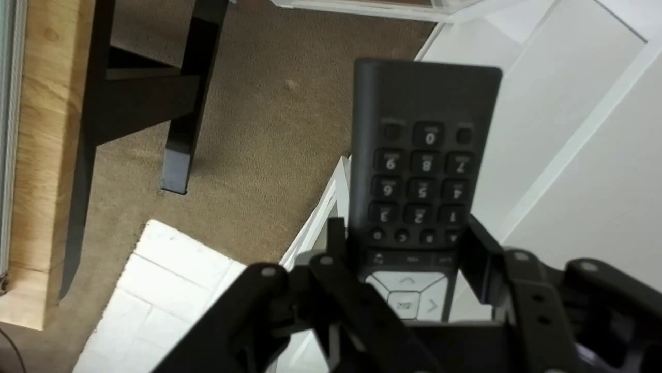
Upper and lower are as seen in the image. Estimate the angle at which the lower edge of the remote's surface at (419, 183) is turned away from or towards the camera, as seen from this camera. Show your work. Normal (right, down, forward): (0.05, 0.33, -0.94)
Result: 20 degrees away
